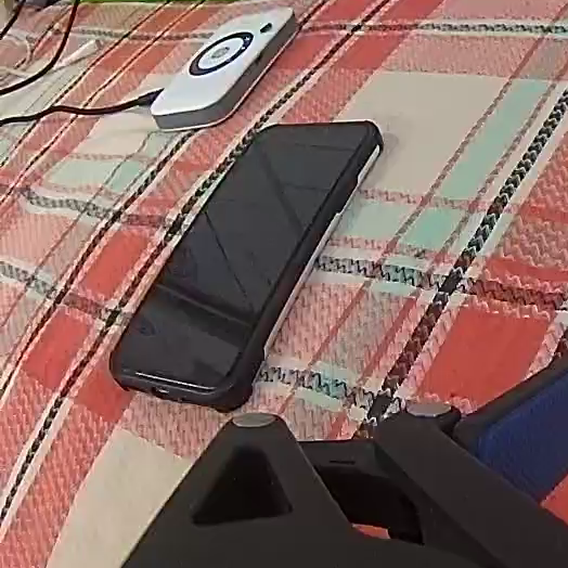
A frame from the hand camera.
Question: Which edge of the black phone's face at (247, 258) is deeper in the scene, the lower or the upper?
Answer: Upper

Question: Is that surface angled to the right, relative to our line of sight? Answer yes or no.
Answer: No

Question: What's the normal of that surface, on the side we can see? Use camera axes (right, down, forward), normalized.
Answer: [-0.45, -0.69, -0.57]

